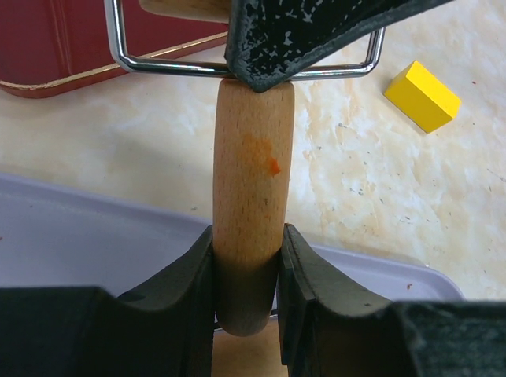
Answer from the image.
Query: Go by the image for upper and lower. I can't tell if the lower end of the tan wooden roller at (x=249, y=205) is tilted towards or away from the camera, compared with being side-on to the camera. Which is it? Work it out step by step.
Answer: Ends: lower (x=240, y=335); upper (x=258, y=80)
Axis, upper to lower (right, down, forward): [-0.07, 0.91, 0.40]
Result: Away
